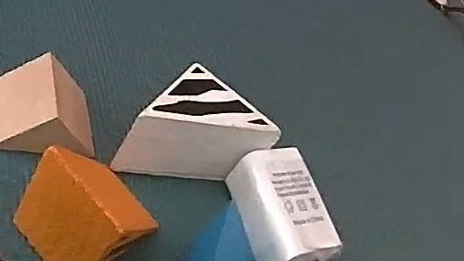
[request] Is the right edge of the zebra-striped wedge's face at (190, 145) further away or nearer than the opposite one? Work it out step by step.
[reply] Normal (right, down, forward): x=0.27, y=0.74, z=-0.61
Result: Further away
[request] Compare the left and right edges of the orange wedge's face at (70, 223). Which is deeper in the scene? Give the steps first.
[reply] Normal (right, down, forward): x=-0.47, y=0.39, z=-0.80
Result: Left
